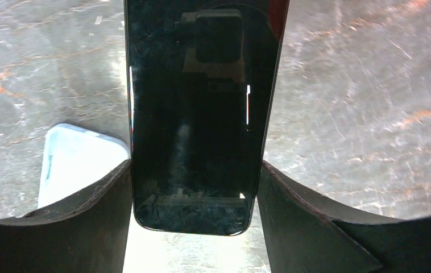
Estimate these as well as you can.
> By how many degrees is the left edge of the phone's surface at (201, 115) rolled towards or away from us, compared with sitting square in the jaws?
2° away from us
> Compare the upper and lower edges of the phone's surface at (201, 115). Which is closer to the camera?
The upper edge
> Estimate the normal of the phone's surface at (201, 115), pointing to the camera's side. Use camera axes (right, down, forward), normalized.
(0.03, 0.32, -0.95)
